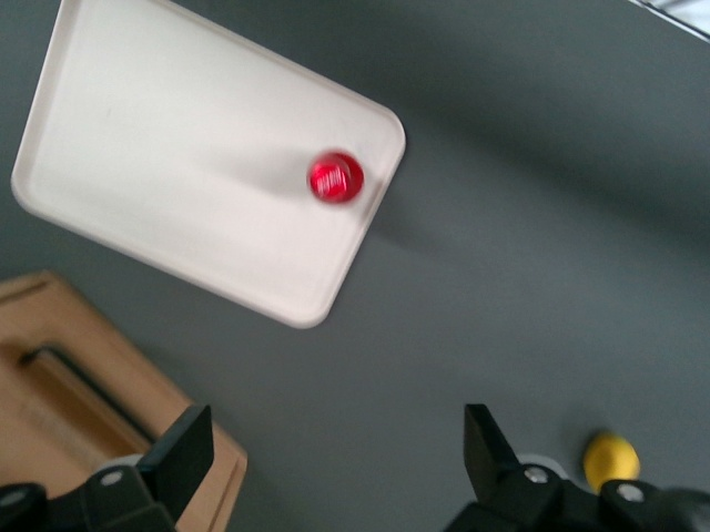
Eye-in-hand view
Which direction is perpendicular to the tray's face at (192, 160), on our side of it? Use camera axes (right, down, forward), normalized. (0.01, 0.23, -0.97)
